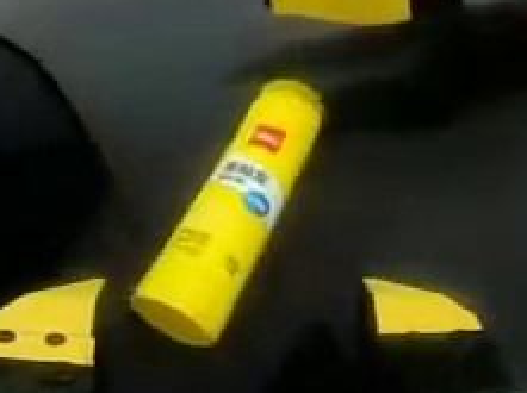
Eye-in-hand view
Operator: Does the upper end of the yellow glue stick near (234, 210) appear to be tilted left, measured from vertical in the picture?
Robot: no
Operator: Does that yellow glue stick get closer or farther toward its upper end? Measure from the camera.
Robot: farther
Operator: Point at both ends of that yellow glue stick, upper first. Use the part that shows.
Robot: (302, 83) and (162, 333)
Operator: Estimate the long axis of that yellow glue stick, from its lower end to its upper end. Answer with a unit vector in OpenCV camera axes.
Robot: [0.37, -0.73, 0.57]
